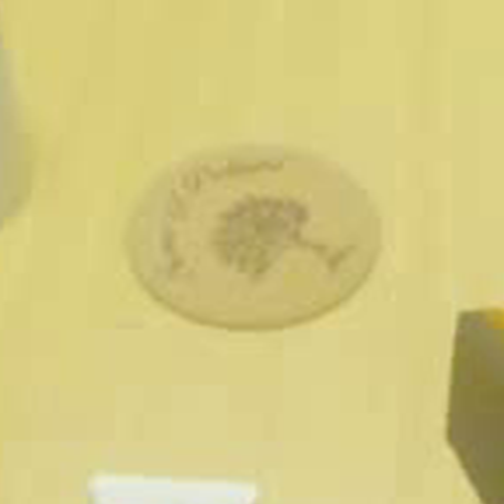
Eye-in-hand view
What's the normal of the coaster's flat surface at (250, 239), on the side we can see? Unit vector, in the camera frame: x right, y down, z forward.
(0.01, -0.57, -0.82)

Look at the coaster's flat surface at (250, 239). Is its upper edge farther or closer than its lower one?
Farther

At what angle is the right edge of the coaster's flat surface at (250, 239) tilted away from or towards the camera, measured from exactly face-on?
0 degrees

